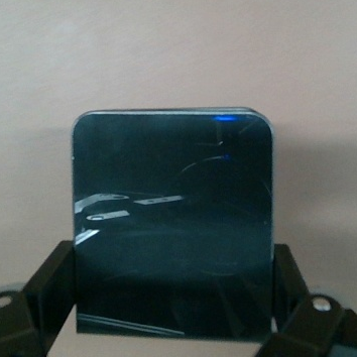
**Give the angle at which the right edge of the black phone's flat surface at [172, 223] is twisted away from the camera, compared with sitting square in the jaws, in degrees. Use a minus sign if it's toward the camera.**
-6

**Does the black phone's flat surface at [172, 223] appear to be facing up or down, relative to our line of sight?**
Down.

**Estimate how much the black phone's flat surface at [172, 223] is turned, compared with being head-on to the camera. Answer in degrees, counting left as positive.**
11

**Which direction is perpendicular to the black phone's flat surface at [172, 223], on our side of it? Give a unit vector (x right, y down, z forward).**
[-0.17, 0.18, -0.97]

